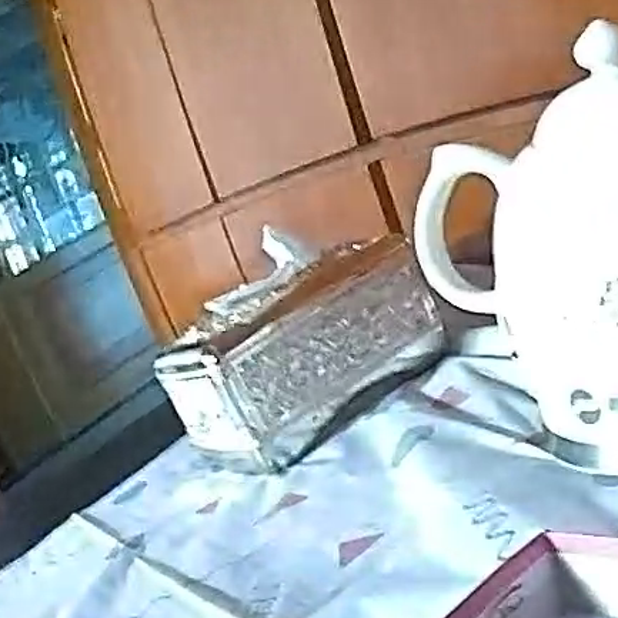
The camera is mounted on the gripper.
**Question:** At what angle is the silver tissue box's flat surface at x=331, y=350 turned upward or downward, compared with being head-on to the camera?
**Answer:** 0 degrees.

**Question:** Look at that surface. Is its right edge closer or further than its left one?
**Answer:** Further.

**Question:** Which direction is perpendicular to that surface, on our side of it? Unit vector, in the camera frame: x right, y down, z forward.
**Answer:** x=0.46, y=-0.04, z=-0.89

